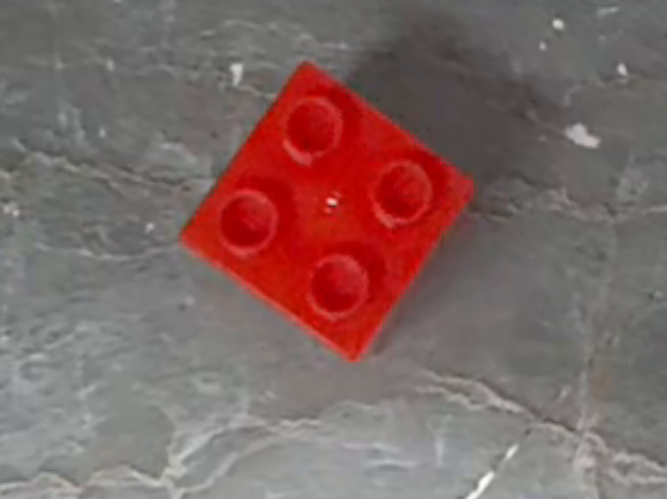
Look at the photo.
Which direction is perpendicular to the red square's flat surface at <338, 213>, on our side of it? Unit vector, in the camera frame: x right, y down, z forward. (-0.12, -0.04, -0.99)
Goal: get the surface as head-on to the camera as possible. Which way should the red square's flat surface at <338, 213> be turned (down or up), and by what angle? Turn it down by 3 deg.
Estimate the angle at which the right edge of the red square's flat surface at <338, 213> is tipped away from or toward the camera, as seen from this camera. Toward the camera by 7 deg.
